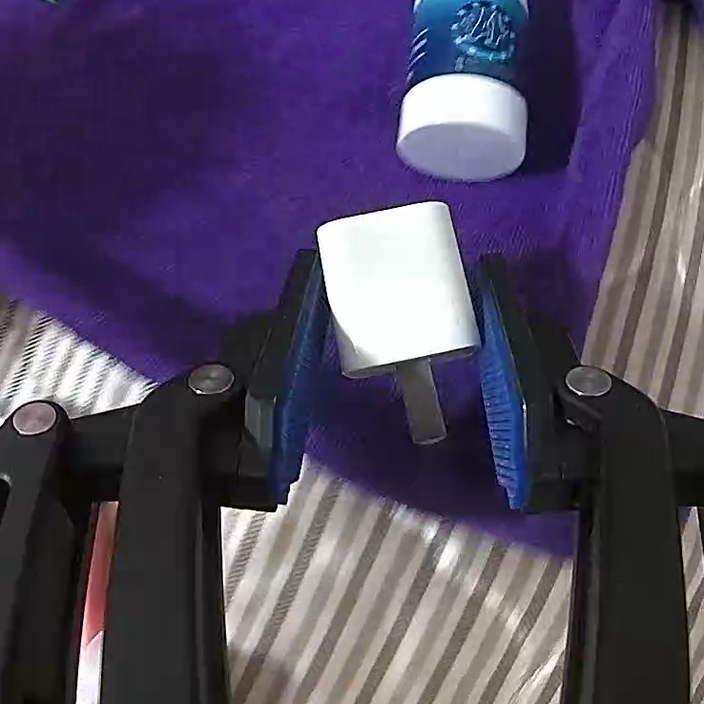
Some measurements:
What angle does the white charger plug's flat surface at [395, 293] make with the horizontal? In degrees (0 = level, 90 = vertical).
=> 4°.
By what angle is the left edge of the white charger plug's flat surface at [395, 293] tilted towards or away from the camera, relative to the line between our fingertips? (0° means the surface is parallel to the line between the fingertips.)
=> Away by 5°.
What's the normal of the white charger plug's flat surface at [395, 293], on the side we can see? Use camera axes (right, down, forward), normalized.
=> x=-0.17, y=-0.07, z=-0.98
